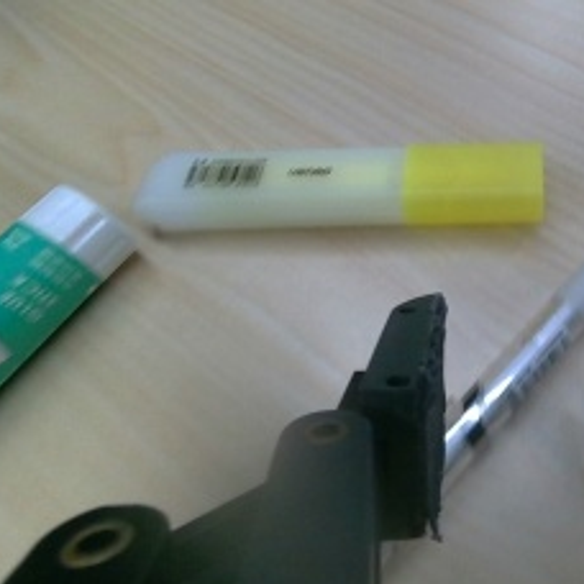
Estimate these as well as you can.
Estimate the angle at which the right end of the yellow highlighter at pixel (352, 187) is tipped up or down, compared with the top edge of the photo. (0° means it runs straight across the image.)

Up by 2 degrees

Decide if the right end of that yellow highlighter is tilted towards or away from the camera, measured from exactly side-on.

Towards

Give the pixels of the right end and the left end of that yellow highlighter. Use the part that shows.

(544, 181) and (132, 194)

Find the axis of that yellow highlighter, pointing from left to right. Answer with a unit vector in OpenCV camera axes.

x=0.92, y=-0.02, z=-0.38

